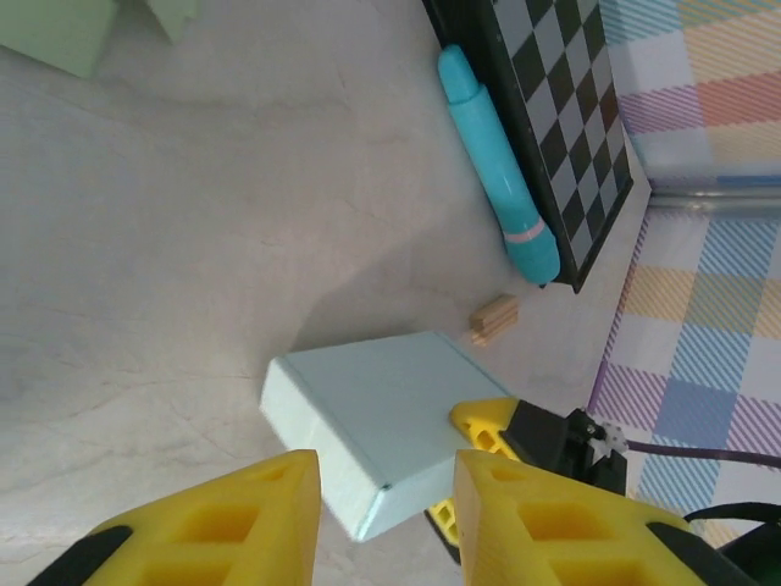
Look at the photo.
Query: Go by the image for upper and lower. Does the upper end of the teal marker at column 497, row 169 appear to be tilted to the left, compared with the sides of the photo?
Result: Yes
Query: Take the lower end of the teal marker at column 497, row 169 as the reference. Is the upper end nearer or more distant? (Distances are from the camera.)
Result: Nearer
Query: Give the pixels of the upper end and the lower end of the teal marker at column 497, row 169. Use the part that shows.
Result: column 444, row 48 and column 547, row 283
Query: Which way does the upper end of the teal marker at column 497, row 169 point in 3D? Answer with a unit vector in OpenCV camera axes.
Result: x=-0.48, y=-0.67, z=-0.56
